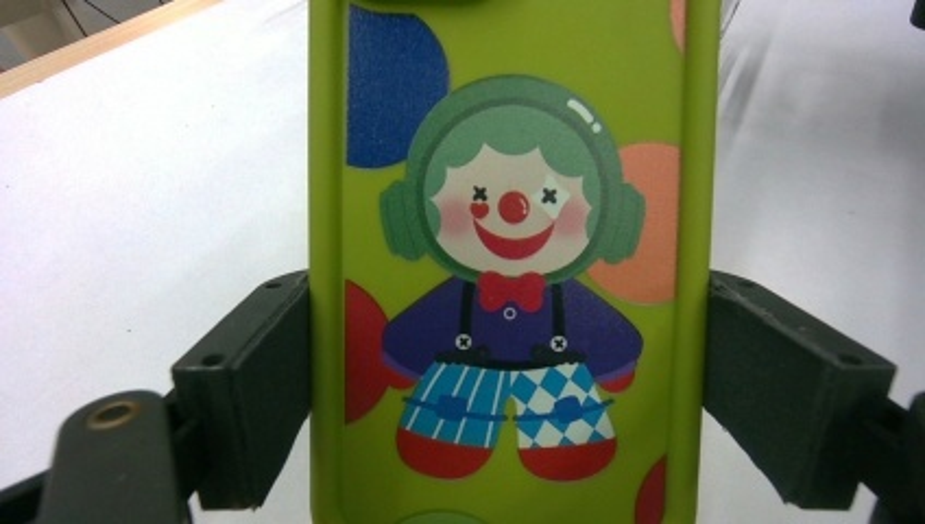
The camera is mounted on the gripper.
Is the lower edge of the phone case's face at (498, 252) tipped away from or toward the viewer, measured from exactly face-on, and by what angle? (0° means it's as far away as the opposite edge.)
Away from the viewer by 4 degrees
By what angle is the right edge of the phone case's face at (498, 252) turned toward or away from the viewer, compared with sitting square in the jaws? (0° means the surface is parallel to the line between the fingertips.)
Toward the viewer by 2 degrees
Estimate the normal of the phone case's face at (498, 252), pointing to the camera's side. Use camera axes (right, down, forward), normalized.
[-0.03, 0.08, -1.00]
